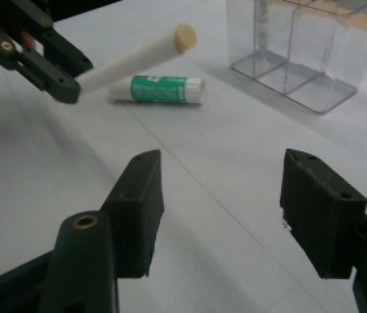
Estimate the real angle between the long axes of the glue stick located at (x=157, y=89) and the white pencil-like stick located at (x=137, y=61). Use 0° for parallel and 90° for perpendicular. 30°
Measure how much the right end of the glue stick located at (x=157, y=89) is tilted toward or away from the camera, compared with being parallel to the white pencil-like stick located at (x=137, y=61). 27° away from the camera
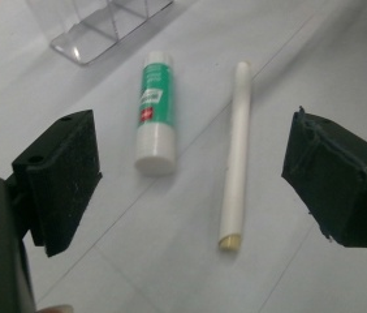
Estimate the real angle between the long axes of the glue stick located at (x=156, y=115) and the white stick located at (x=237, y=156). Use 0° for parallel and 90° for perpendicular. 11°
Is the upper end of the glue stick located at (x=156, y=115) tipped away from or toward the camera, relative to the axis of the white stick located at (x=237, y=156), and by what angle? 1° away from the camera
